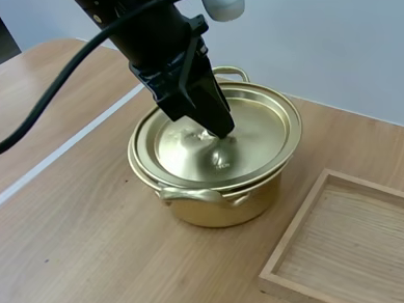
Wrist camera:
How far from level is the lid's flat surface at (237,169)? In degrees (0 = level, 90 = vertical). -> 0°
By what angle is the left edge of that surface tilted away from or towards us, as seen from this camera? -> 9° away from us
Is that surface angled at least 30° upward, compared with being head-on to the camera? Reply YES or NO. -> YES
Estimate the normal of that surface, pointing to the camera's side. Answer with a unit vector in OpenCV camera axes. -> [-0.16, -0.76, -0.63]
